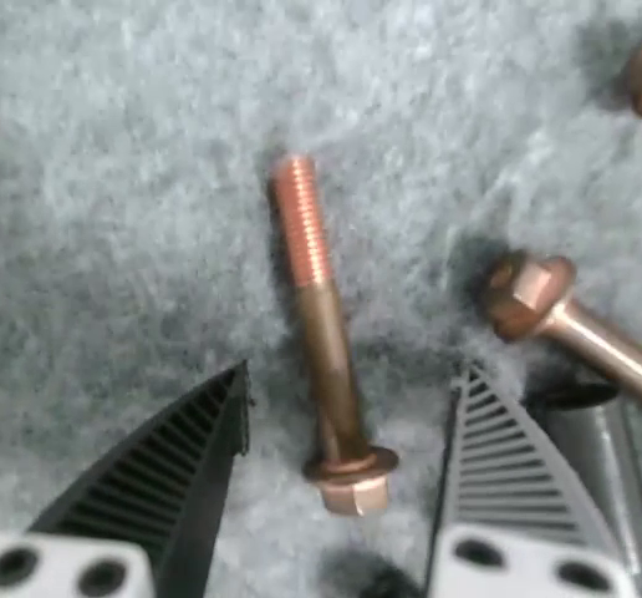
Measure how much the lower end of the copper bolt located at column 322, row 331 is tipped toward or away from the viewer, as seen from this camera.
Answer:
6 deg away from the viewer
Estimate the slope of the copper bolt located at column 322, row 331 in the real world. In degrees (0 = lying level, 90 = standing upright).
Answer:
2 deg
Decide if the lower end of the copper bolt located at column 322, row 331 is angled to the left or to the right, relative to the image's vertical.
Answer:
to the right
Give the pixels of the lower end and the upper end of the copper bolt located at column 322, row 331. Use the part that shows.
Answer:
column 357, row 515 and column 289, row 156
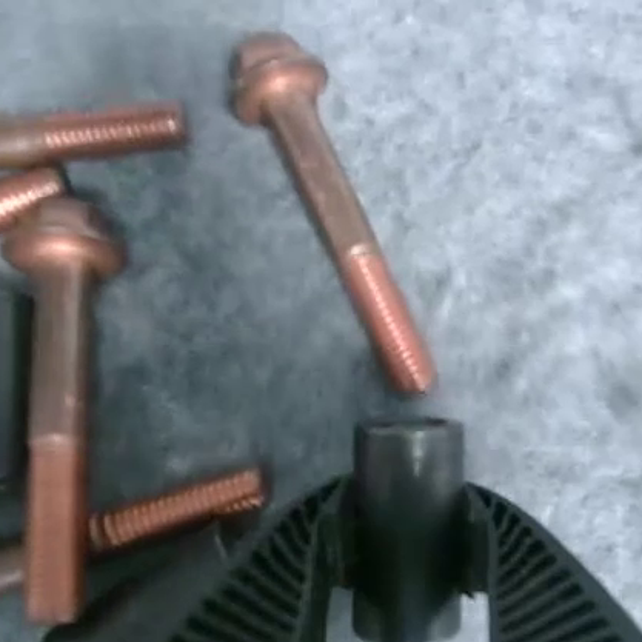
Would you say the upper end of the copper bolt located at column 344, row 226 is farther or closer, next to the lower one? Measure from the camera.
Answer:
farther
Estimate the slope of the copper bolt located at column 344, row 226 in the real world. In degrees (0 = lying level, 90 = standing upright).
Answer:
5 deg
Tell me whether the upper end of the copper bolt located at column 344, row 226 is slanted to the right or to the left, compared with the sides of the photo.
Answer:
to the left
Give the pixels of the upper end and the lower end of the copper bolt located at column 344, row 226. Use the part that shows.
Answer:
column 254, row 35 and column 422, row 392
